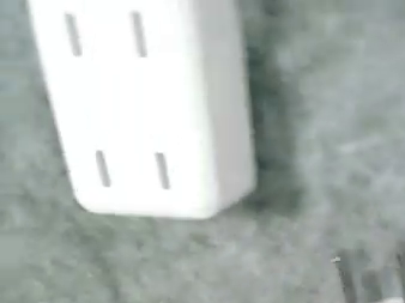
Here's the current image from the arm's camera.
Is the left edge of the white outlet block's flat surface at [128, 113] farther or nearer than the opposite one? farther
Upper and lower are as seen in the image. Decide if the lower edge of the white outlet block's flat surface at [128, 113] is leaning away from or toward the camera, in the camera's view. away
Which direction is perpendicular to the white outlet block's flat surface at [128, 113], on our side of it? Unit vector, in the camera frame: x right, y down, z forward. [-0.38, 0.22, -0.90]
